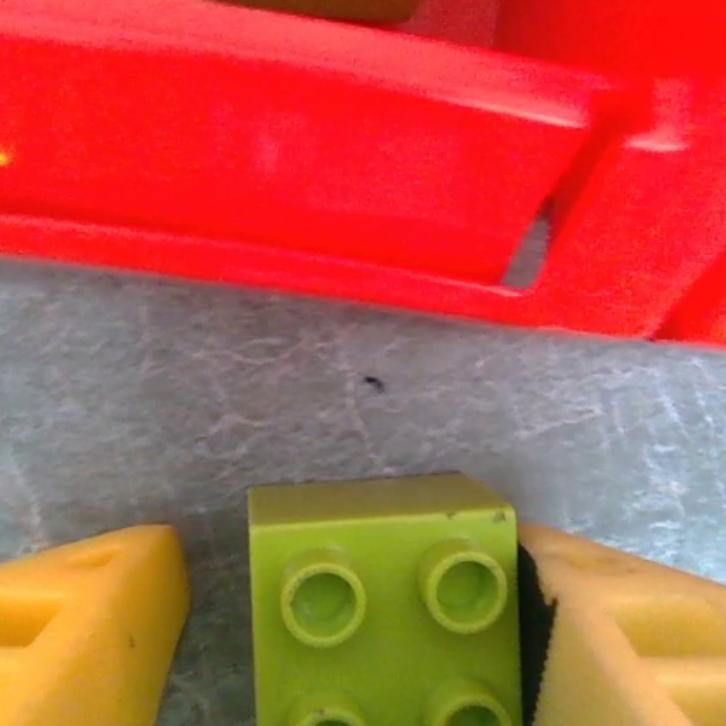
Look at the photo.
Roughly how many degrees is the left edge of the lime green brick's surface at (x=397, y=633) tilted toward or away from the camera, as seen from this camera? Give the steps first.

Normal (right, down, forward): x=0.10, y=0.09, z=-0.99
Result: toward by 9°

